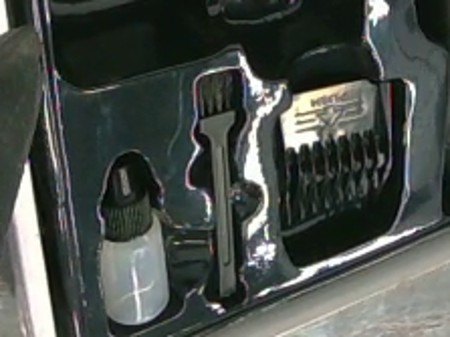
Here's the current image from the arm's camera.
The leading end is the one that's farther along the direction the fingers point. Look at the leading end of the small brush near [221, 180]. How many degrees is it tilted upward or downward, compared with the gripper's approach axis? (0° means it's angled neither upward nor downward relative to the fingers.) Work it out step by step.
Ends: upper [214, 71]; lower [228, 297]
Axis, lower to upper (right, down, forward): [-0.06, -0.84, -0.53]
Fingers: [0.03, -0.92, 0.40]
Result: up by 56 deg

